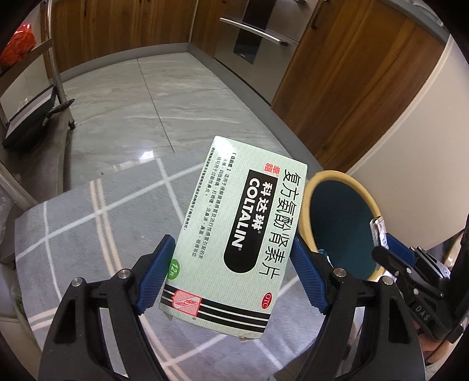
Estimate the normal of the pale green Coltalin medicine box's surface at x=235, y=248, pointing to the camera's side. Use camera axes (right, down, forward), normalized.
(0.04, -0.27, -0.96)

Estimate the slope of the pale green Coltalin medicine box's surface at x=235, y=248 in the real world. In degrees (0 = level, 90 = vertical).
19°

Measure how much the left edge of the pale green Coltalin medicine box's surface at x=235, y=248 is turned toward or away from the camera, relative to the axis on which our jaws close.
1° toward the camera

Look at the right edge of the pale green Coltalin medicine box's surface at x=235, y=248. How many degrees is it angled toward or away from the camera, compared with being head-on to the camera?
3° away from the camera

